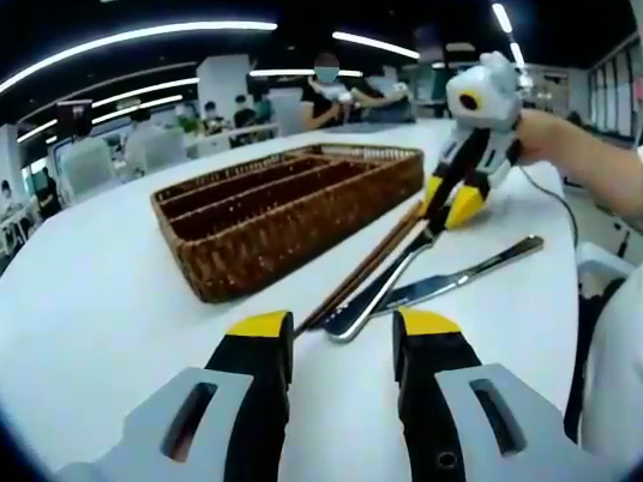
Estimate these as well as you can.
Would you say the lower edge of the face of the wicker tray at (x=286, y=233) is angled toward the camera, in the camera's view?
no
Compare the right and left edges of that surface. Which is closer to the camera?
the left edge
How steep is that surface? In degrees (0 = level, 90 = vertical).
84°
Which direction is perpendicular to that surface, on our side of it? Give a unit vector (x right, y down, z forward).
[0.65, 0.22, -0.73]
